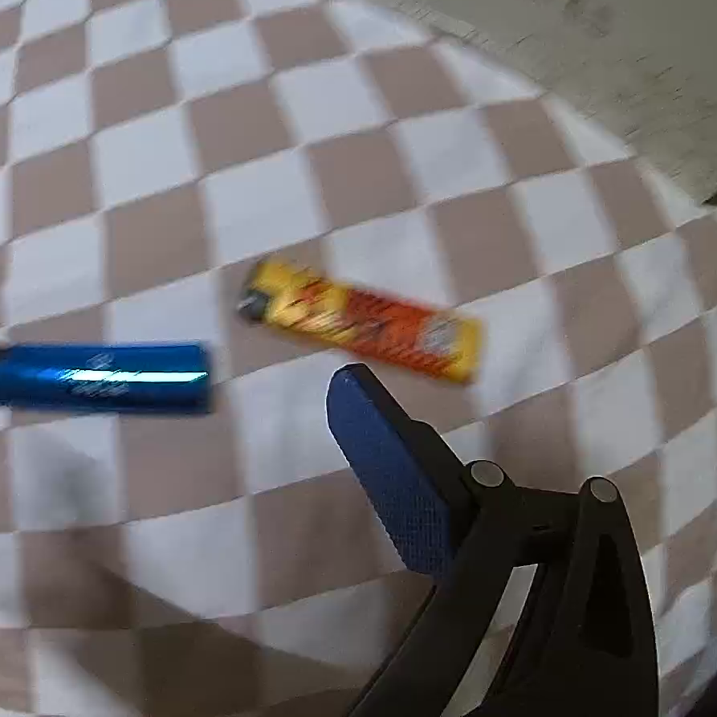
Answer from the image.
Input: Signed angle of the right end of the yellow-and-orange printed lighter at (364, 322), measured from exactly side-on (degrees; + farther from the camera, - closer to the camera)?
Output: 3
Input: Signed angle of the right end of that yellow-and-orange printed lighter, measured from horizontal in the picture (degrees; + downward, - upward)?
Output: 19
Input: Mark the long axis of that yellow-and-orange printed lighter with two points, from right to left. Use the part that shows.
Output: (480, 362) and (246, 281)
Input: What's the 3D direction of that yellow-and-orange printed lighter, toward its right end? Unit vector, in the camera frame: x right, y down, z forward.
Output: (0.94, 0.35, 0.07)
